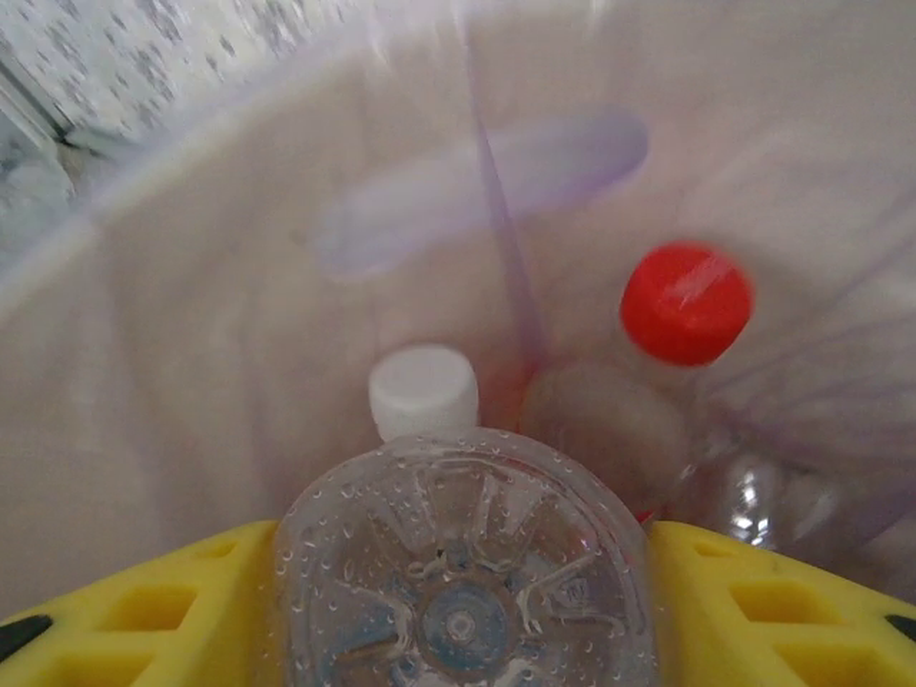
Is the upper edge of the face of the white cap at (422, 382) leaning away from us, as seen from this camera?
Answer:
Yes.
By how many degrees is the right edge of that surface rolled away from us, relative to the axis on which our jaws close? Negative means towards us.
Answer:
4
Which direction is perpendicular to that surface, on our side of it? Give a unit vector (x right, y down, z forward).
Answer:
[0.06, -0.59, -0.81]
